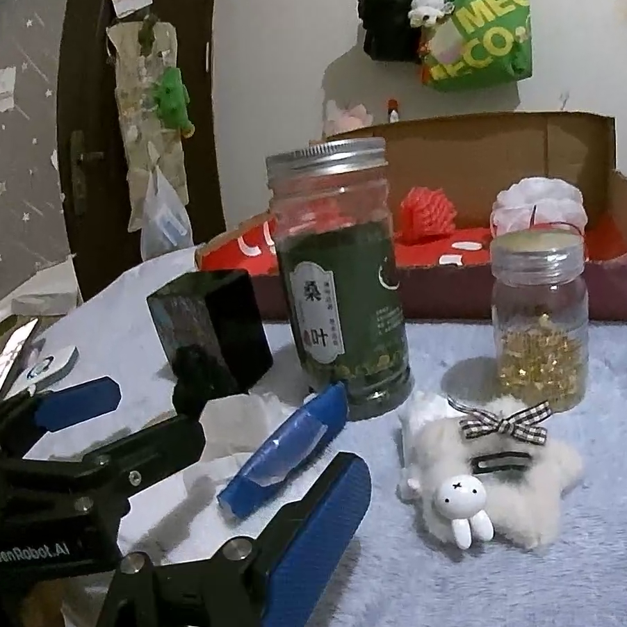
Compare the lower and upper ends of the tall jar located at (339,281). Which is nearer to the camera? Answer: upper
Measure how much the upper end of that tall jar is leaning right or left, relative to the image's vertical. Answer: left by 12 degrees
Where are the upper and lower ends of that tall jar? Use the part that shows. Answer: (318,144) and (374,416)
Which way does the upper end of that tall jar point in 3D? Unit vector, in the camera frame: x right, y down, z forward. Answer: x=-0.25, y=-0.92, z=-0.29
